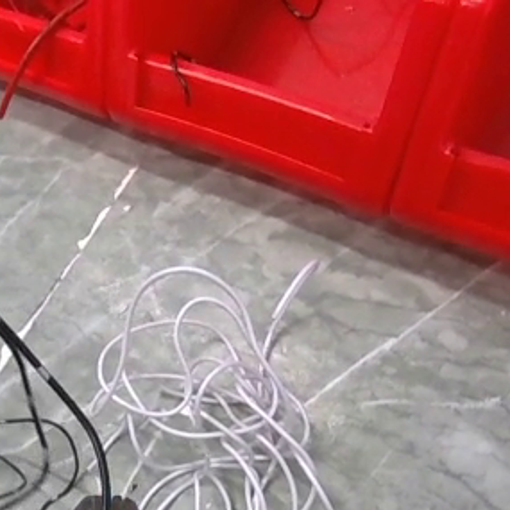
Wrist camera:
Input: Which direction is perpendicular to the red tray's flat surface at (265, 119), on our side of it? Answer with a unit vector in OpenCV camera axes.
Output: [-0.49, 0.39, -0.78]
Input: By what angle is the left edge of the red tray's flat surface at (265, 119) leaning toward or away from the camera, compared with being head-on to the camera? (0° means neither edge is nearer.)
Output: 30° away from the camera
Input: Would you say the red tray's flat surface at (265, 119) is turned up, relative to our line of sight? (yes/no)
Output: No
